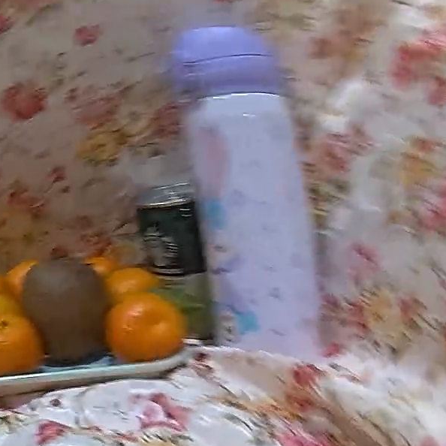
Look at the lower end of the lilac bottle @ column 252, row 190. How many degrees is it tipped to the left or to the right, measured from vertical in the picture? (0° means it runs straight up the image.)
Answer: 9 deg right
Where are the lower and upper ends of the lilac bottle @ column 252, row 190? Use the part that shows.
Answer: column 270, row 359 and column 216, row 25
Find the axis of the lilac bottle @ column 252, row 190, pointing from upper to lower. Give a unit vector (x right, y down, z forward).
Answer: (0.11, 0.99, 0.03)
